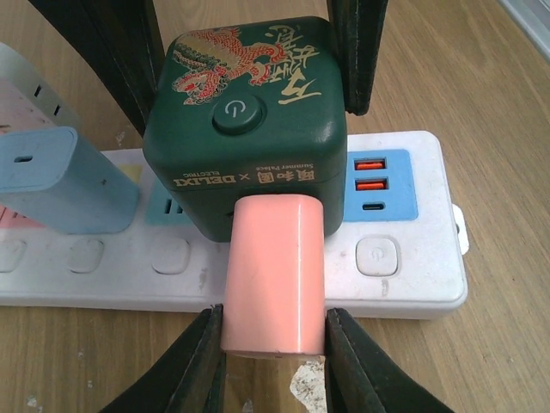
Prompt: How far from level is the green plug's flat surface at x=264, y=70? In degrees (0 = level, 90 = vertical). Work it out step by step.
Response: Normal (right, down, forward): [-0.15, -0.45, -0.88]
Up: [-0.17, -0.42, -0.89]
Result: 2°

